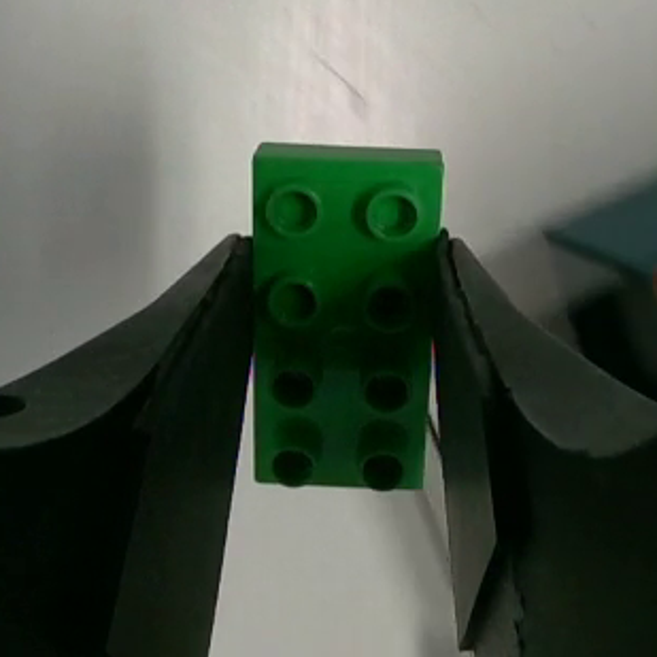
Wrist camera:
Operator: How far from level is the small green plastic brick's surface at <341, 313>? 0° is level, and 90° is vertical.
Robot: 14°
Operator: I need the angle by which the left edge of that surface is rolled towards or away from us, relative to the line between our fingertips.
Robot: towards by 3°
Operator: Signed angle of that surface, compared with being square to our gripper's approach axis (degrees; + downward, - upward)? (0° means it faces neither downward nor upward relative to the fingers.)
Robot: -38
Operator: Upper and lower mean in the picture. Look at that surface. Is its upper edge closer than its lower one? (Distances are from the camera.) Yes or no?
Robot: yes
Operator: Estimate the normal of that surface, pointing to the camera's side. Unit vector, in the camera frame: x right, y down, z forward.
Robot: x=-0.01, y=0.41, z=-0.91
